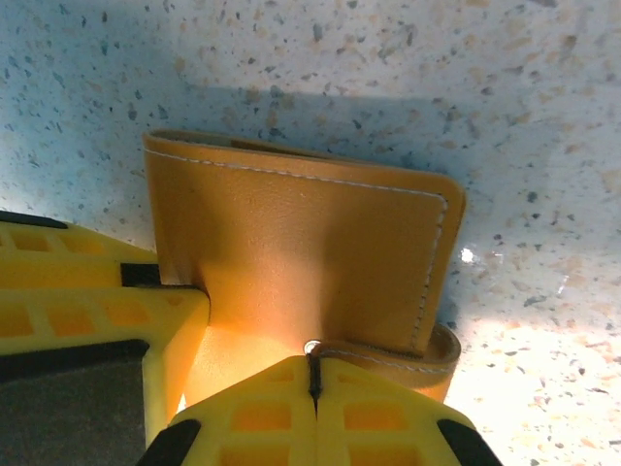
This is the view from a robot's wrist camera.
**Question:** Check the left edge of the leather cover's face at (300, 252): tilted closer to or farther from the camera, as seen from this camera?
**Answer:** Farther from the camera.

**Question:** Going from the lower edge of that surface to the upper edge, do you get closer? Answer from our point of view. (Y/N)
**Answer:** Y

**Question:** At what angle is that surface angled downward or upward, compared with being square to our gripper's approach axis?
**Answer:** Downward by 1°.

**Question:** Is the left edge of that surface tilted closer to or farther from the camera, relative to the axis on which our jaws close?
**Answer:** Farther from the camera.

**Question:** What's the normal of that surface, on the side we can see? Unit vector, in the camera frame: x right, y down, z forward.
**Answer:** (-0.30, 0.44, -0.85)

